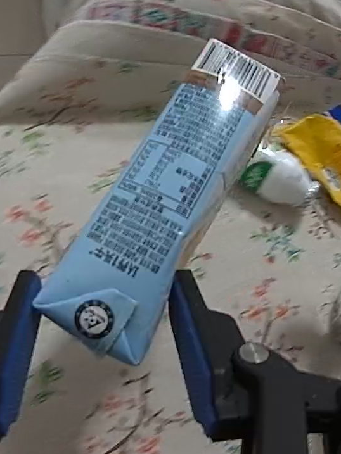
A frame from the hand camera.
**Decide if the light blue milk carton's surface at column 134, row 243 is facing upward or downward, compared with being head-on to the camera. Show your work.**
Normal (right, down, forward): [0.07, -0.32, -0.94]
Result: Upward.

